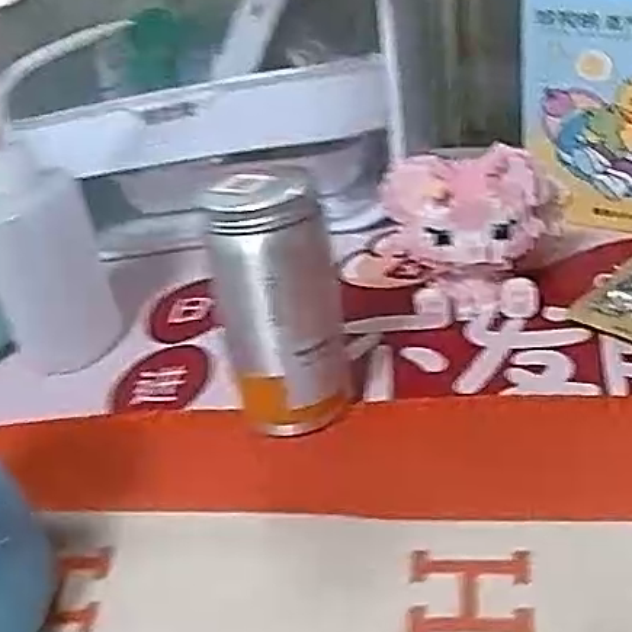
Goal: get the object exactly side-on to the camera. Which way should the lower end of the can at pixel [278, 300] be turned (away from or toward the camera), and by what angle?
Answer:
turn it toward the camera by 24°
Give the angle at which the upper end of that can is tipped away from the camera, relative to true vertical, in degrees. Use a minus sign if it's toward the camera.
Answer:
8
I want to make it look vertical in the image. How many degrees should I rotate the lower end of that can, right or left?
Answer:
turn it left by 12°
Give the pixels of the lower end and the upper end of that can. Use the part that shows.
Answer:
[307, 433] and [251, 167]
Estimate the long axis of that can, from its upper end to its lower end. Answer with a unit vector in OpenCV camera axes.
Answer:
[0.18, 0.89, 0.42]
